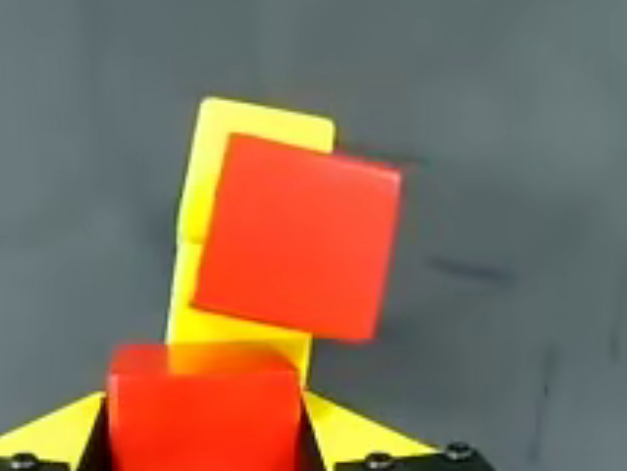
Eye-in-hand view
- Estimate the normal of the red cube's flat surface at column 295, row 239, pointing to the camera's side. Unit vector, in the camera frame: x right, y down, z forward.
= x=0.18, y=-0.06, z=-0.98
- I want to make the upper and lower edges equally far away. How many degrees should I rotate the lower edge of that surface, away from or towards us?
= turn it 3 degrees away from us
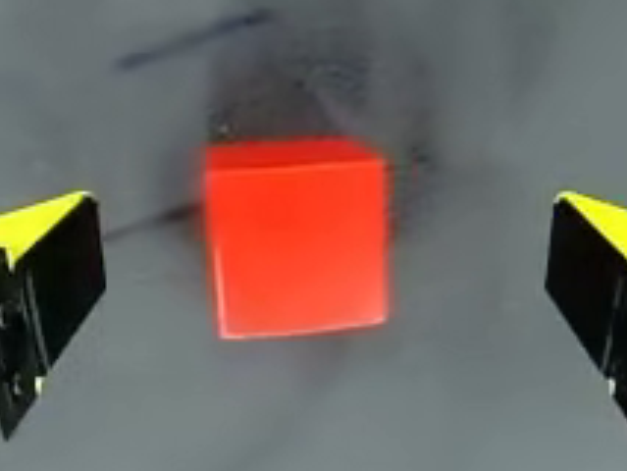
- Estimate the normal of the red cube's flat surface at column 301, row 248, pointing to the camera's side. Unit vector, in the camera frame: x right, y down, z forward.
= x=0.17, y=0.29, z=-0.94
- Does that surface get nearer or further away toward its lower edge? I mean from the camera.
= further away
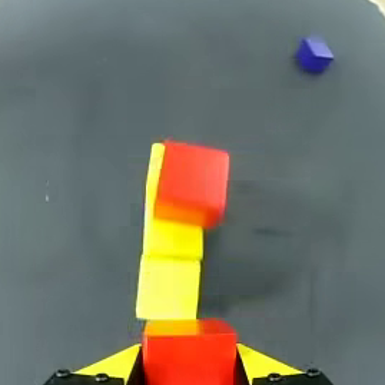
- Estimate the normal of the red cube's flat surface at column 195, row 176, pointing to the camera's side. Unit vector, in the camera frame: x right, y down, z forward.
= x=0.13, y=-0.36, z=-0.93
